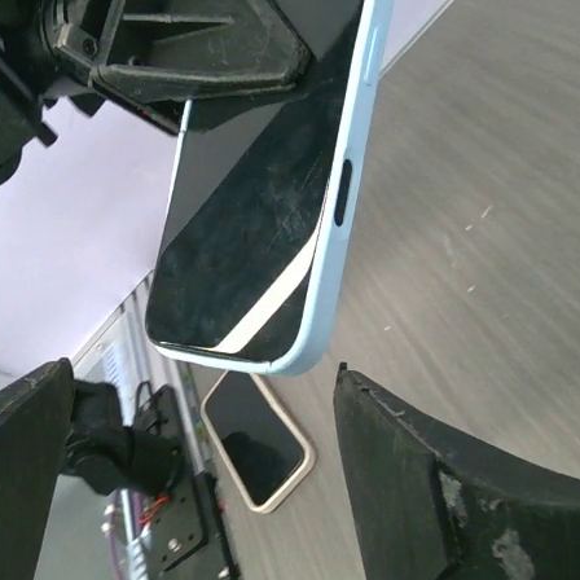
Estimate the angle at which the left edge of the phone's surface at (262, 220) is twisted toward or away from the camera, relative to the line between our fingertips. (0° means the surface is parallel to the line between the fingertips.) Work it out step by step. Normal (right, down, forward): x=-0.62, y=-0.25, z=-0.75
Line between the fingertips: x=0.99, y=0.01, z=0.14
Result: 46° away from the camera.
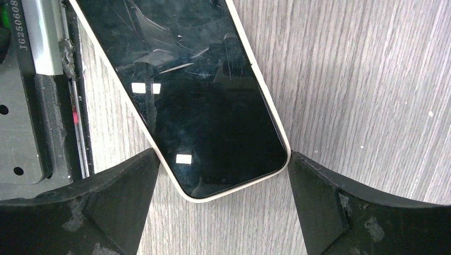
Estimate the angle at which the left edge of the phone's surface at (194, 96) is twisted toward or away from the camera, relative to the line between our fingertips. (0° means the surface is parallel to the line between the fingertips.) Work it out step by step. Normal (right, down, forward): x=0.01, y=0.27, z=-0.96
Line between the fingertips: x=1.00, y=0.01, z=0.00
Result: 1° toward the camera.
